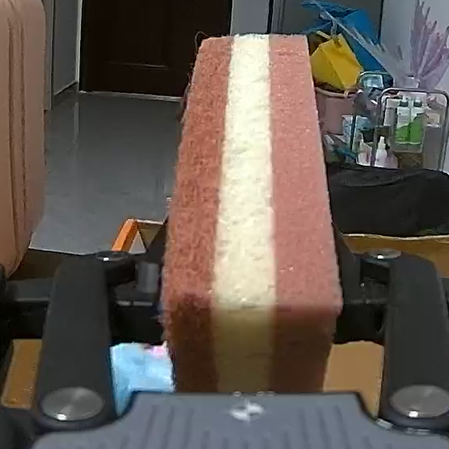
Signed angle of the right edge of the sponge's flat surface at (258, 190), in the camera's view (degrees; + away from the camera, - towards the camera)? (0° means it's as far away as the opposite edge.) 0
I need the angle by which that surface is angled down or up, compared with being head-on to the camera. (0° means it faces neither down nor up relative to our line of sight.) 48 degrees up.
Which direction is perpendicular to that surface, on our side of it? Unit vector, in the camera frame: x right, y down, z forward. (-0.04, -0.70, -0.72)
